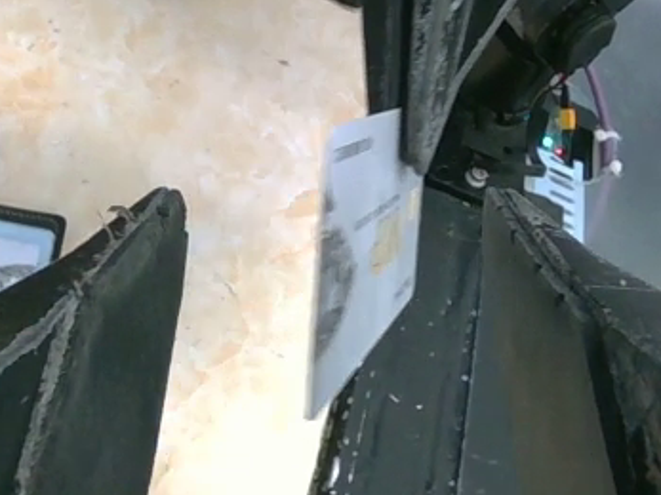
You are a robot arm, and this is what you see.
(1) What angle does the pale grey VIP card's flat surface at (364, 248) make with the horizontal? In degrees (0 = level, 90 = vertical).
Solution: 59 degrees
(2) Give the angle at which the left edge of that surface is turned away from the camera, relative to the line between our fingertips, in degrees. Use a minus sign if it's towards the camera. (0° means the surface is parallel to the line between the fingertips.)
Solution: -70
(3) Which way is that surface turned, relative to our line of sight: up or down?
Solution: Down
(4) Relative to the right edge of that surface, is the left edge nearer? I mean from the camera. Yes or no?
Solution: Yes
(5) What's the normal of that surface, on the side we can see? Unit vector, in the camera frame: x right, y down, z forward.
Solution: [0.94, 0.13, -0.31]
